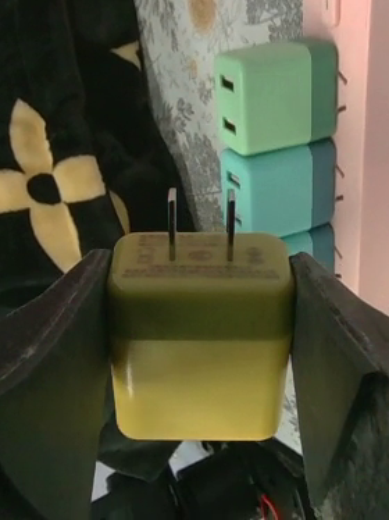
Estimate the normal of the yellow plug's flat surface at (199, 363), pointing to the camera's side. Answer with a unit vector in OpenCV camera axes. x=-0.03, y=0.51, z=-0.86
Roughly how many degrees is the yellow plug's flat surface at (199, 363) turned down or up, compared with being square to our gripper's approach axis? Up by 26°.
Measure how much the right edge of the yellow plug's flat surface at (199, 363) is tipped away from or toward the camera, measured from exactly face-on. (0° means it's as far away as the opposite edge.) Toward by 2°.
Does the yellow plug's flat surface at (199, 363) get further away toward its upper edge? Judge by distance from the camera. No.
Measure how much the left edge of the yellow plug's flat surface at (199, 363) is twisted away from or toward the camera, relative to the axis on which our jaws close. Away by 1°.
